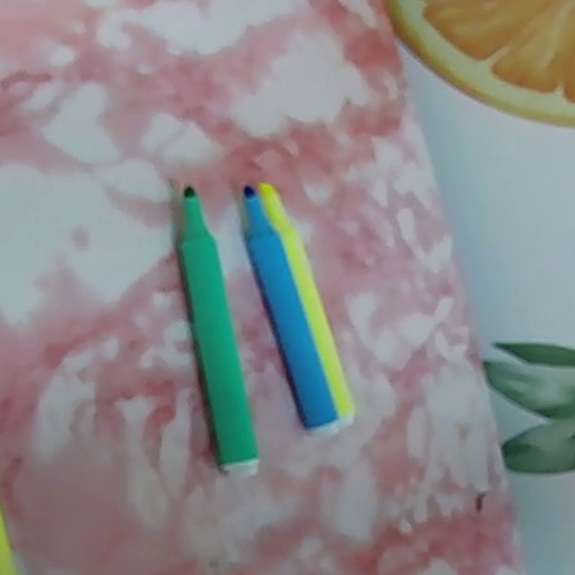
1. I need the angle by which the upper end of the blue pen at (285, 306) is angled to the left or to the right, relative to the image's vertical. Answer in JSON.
{"direction": "left", "degrees": 18}
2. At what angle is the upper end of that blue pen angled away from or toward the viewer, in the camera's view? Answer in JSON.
{"direction": "none", "degrees": 0}
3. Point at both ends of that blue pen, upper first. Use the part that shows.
(246, 186) and (325, 428)
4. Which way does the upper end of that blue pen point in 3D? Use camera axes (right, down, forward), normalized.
[-0.31, -0.95, 0.02]
